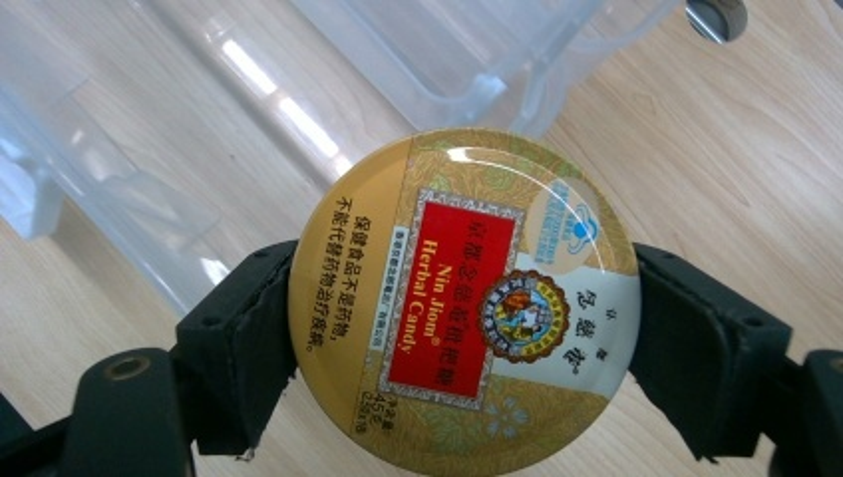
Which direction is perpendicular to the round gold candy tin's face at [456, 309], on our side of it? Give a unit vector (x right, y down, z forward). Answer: x=-0.02, y=0.02, z=-1.00
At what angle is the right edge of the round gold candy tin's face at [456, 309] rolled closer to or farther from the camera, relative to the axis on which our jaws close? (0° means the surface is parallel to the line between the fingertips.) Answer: Closer to the camera by 1°
